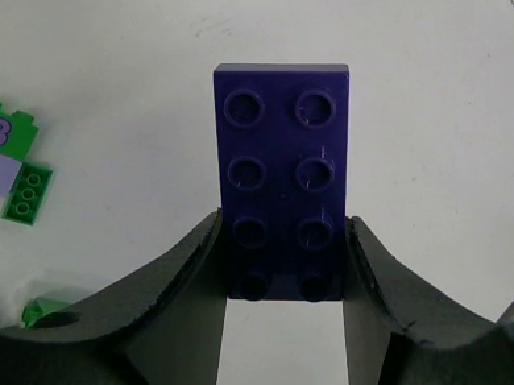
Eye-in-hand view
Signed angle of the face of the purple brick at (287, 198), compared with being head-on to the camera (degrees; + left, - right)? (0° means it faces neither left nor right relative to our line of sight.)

2

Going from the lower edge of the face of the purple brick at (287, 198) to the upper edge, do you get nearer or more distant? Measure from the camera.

Nearer

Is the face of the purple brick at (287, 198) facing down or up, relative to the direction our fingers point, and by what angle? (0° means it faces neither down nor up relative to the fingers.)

29° up

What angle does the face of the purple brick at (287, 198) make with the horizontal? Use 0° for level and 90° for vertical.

40°

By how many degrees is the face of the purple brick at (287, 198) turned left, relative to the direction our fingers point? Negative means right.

0

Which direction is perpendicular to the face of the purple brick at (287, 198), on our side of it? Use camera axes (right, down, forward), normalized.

x=-0.09, y=0.42, z=-0.90

